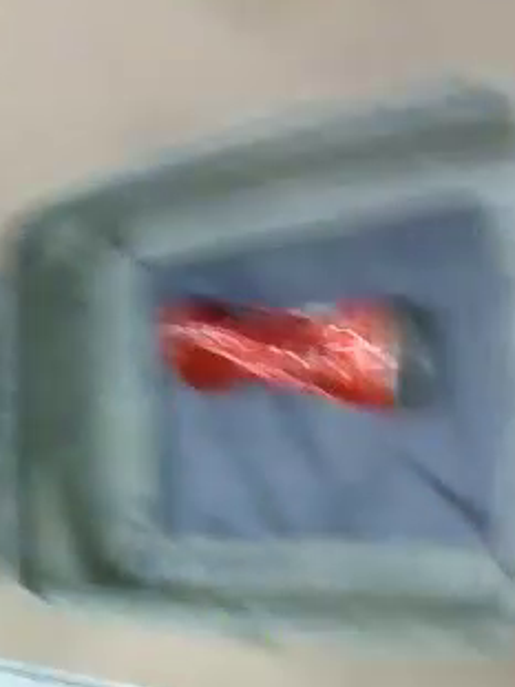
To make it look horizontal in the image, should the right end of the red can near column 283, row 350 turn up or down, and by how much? turn it up by 6 degrees
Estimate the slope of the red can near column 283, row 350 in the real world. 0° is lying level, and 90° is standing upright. 5 degrees
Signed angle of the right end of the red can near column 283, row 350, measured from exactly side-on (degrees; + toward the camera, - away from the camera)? 35
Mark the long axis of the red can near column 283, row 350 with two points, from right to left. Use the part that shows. column 408, row 364 and column 158, row 339
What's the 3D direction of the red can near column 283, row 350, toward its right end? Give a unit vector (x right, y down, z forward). [0.80, 0.07, -0.59]
